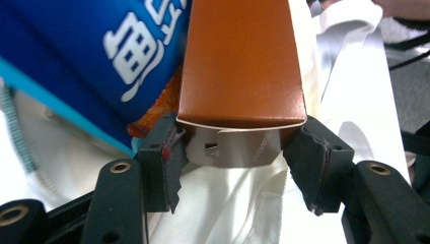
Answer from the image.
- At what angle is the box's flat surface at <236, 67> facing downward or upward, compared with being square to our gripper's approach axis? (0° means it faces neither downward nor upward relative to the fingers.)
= 41 degrees up
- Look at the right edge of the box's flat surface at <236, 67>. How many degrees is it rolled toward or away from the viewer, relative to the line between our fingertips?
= 1 degree away
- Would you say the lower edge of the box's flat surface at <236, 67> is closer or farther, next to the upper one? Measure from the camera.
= Closer
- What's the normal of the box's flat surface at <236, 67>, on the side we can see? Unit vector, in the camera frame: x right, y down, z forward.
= (0.02, -0.38, -0.93)
